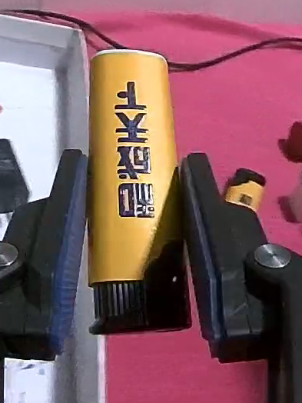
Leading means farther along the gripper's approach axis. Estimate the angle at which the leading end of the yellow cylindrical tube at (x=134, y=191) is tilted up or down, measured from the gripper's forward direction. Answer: 40° up
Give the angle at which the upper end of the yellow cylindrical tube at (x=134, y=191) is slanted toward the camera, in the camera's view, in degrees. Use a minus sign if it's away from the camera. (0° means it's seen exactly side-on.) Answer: -20
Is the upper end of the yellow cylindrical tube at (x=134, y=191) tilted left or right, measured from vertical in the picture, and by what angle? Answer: 2° left
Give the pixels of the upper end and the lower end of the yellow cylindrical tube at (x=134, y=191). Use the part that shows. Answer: (x=129, y=49) and (x=138, y=332)
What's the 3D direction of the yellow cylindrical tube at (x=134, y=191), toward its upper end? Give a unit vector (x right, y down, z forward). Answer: x=-0.05, y=-0.96, z=0.29
